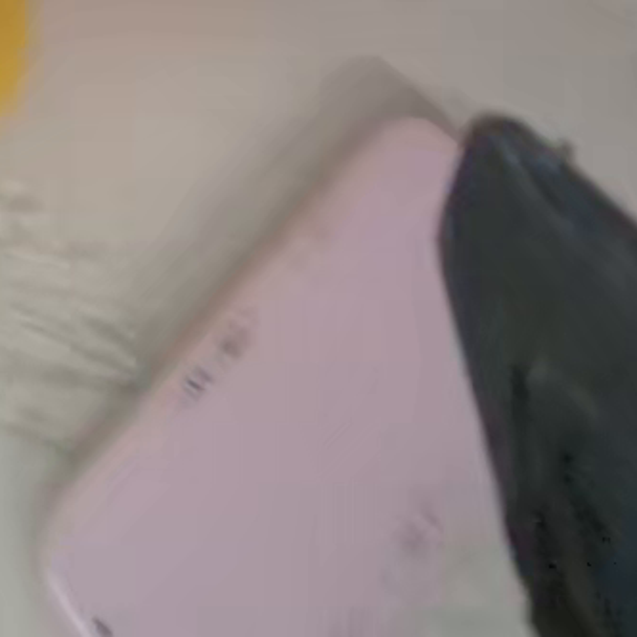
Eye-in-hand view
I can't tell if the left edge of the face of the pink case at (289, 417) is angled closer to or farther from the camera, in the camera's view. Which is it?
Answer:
closer
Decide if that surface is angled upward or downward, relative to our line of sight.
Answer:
up
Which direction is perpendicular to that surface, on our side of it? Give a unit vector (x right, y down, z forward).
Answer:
x=0.30, y=-0.21, z=-0.93
